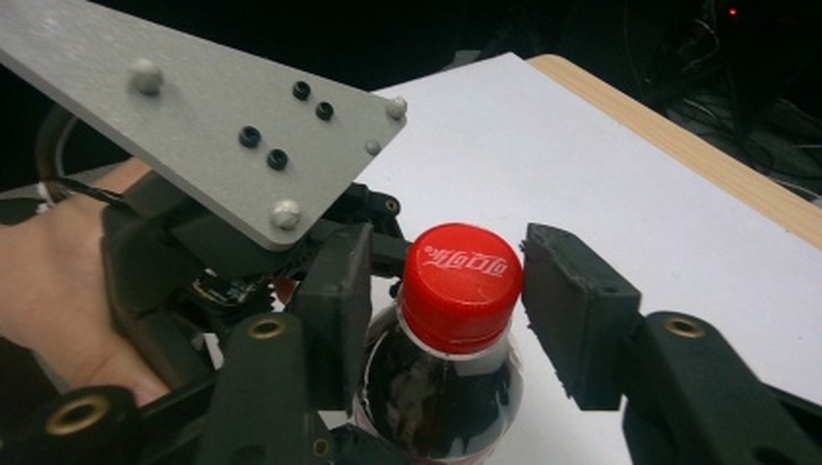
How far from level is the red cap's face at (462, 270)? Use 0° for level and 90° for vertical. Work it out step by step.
Normal (right, down, forward): (0.10, -0.70, -0.71)
Up: (0.04, -0.65, -0.76)
Result: 5 deg

